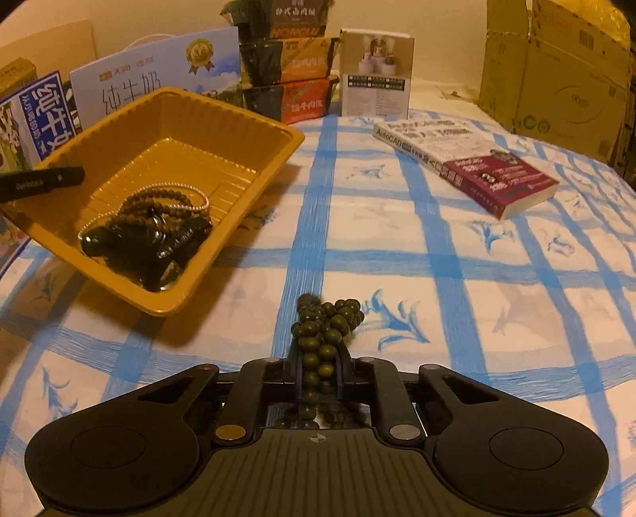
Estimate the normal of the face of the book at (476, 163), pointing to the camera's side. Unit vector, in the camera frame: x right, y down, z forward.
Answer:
x=-0.02, y=-0.72, z=-0.70
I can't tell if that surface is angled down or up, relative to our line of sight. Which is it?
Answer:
Up.
